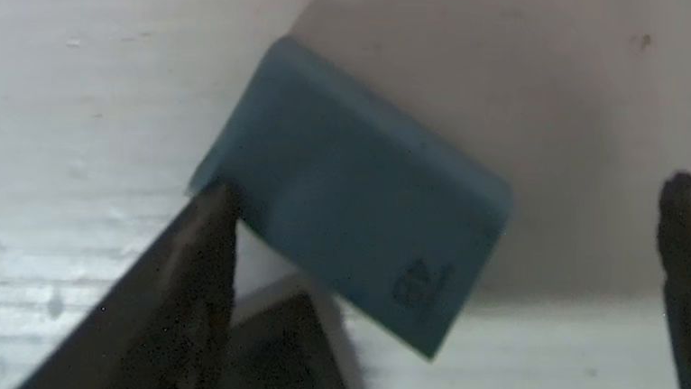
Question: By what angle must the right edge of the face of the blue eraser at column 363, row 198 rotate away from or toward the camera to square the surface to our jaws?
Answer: turn it 2° toward the camera

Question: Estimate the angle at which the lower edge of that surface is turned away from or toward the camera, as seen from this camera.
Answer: 25° away

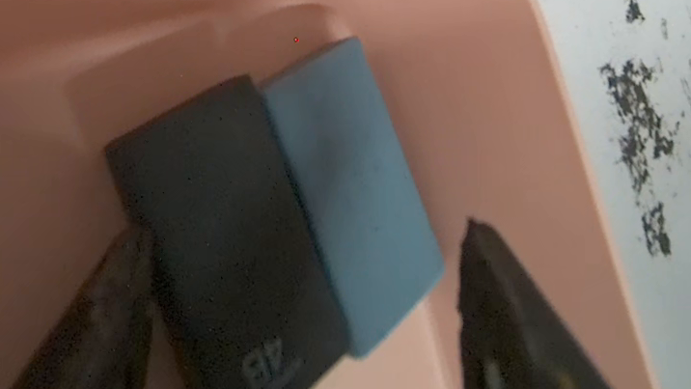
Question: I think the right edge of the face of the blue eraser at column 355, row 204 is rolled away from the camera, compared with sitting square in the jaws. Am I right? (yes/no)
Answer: yes

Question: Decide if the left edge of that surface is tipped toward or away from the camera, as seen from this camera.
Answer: toward

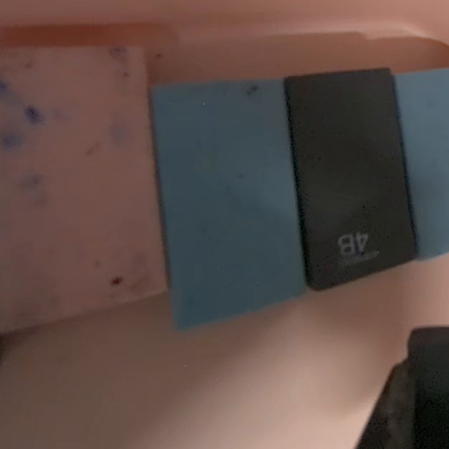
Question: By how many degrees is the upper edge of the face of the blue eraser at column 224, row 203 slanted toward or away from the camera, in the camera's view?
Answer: 5° toward

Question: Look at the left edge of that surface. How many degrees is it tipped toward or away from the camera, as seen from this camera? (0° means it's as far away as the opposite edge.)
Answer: 4° toward

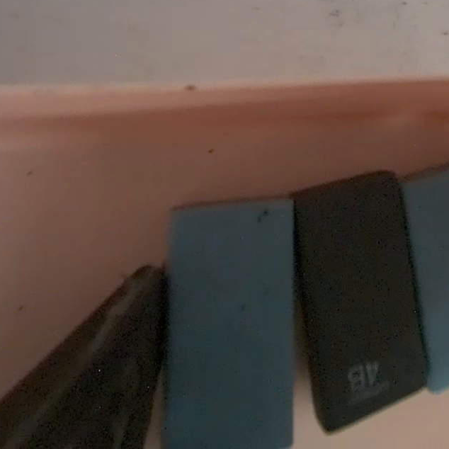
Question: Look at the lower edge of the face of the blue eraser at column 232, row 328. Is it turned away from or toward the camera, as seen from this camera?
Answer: away

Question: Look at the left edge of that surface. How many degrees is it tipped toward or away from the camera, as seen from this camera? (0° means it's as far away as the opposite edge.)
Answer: 9° toward

